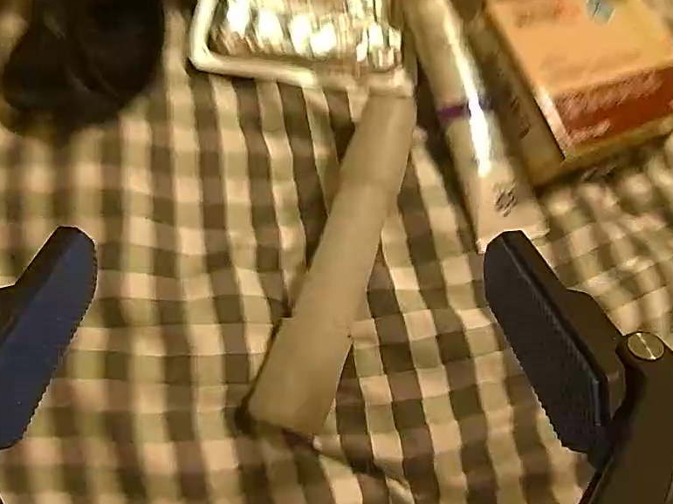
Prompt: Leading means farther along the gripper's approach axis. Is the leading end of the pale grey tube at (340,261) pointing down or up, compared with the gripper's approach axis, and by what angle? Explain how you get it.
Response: Ends: upper (394,88); lower (280,430)
Axis, lower to upper (right, down, forward): (0.29, -0.88, 0.37)
Fingers: (-0.09, -0.54, 0.84)
Result: up by 36 degrees

